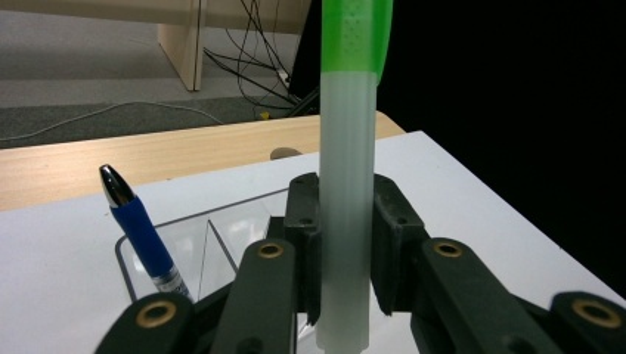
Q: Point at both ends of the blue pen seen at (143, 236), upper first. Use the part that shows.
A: (103, 165) and (182, 304)
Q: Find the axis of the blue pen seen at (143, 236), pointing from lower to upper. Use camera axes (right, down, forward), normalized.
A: [-0.17, -0.86, -0.49]
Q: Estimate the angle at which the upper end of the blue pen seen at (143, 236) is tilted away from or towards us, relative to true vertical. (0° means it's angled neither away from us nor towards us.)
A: away from us by 22°
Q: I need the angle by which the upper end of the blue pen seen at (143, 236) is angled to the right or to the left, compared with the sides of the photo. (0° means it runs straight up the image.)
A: to the left by 29°
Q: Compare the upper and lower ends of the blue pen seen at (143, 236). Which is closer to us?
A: the upper end
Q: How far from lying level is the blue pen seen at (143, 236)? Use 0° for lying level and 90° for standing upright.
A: 61°
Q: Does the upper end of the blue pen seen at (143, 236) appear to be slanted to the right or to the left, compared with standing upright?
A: to the left
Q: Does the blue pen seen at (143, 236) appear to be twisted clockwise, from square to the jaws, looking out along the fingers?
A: no
